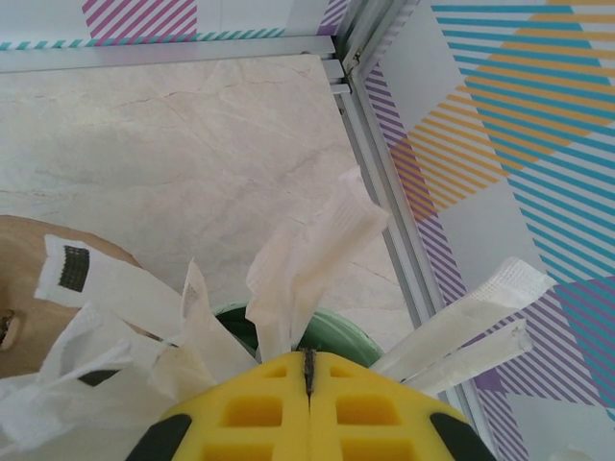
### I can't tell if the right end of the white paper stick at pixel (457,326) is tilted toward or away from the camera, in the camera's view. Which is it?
toward

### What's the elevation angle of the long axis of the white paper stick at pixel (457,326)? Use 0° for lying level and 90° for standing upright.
55°

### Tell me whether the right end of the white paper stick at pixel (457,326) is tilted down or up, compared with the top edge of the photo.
up

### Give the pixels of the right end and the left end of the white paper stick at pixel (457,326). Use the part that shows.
(541,267) and (379,380)

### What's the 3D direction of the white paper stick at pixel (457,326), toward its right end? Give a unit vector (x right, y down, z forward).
x=0.55, y=-0.66, z=-0.51

